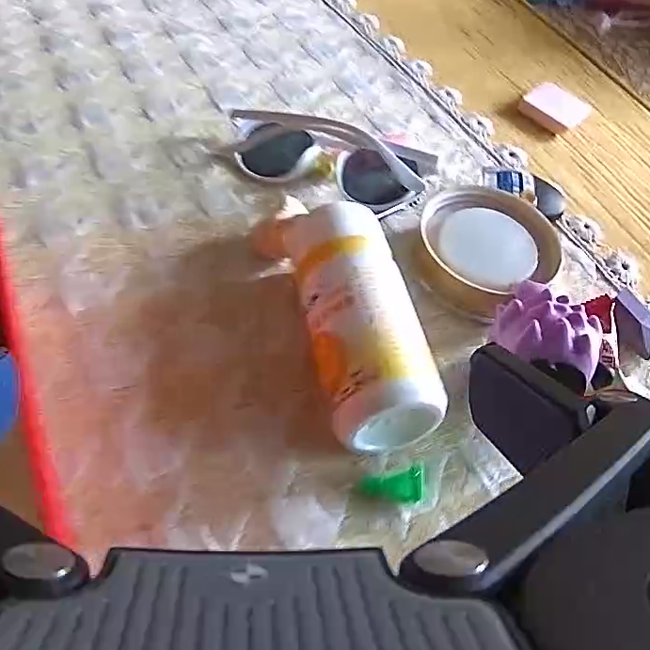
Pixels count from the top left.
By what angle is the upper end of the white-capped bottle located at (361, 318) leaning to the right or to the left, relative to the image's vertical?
16° left
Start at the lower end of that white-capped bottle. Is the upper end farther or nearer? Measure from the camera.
farther
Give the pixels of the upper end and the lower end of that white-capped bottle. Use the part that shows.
(321, 188) and (398, 449)
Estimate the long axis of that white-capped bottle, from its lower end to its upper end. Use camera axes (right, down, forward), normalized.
x=-0.21, y=-0.81, z=0.55
